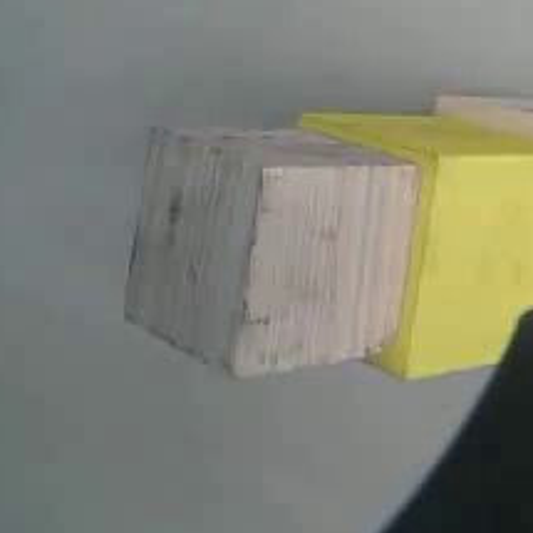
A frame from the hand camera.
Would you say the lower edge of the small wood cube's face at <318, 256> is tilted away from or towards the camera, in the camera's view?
Away.
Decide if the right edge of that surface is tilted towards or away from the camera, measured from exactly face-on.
Away.
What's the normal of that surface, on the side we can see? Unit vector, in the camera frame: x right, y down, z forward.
x=0.57, y=0.15, z=-0.81
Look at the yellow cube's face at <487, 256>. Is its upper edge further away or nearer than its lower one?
Nearer.
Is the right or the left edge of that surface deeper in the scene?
Right.
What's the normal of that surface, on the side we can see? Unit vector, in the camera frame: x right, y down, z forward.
x=0.58, y=0.14, z=-0.80
